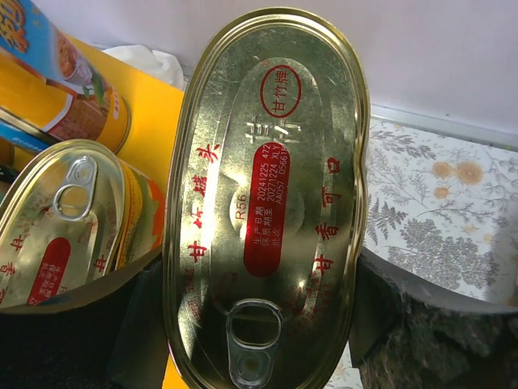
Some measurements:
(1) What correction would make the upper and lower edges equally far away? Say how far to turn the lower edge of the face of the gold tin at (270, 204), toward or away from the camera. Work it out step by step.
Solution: Normal (right, down, forward): x=-0.02, y=-0.08, z=-1.00
Result: Turn it away from the camera by 3 deg.
